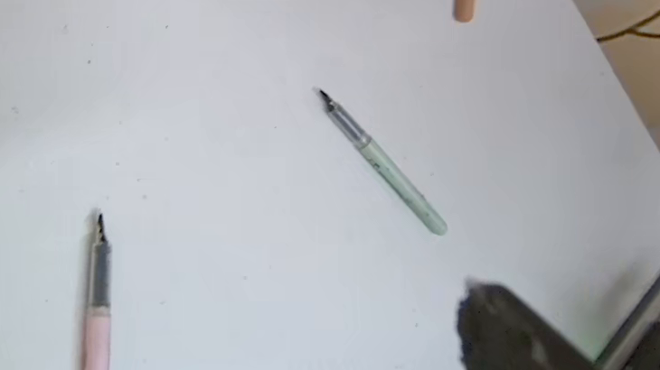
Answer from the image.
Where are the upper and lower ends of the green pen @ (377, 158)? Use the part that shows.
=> (317, 91) and (444, 233)
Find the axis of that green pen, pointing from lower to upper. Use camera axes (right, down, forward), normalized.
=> [-0.64, -0.67, -0.38]
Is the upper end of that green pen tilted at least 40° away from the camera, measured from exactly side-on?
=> No
